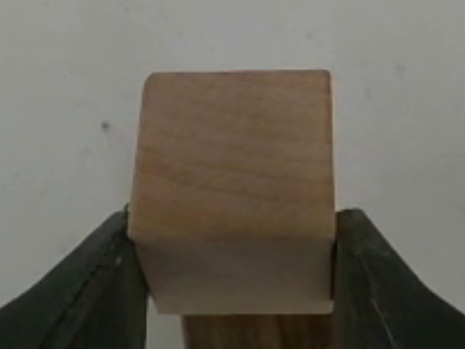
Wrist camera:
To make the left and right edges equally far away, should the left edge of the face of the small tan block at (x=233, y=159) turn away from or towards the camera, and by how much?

Turn it towards the camera by 7°

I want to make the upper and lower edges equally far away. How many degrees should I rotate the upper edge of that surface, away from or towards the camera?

Turn it towards the camera by 28°

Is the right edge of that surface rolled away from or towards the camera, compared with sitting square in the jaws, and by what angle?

Towards by 3°

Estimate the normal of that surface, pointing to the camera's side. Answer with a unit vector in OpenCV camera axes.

(-0.10, -0.46, -0.88)

